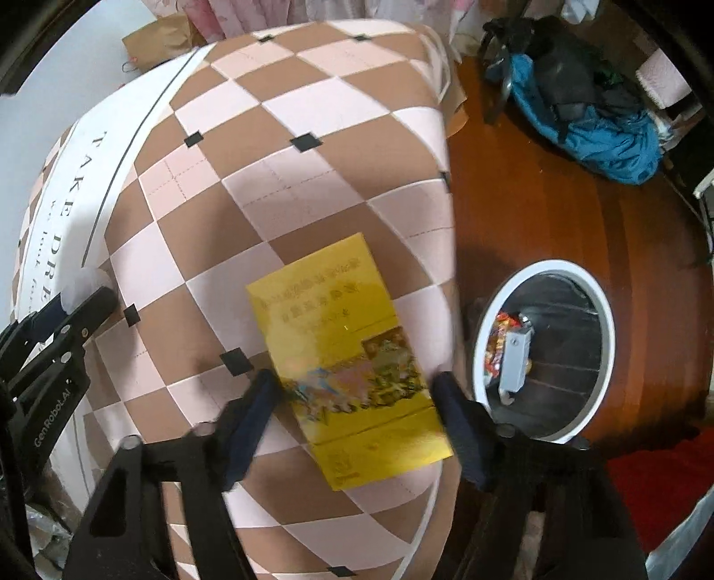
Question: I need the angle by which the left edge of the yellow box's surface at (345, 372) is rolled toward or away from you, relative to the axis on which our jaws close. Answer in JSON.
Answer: {"direction": "away", "degrees": 6}

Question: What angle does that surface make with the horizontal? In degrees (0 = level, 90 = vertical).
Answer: 4 degrees

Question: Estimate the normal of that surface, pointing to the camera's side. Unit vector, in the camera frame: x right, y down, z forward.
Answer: x=-0.09, y=-0.06, z=-0.99

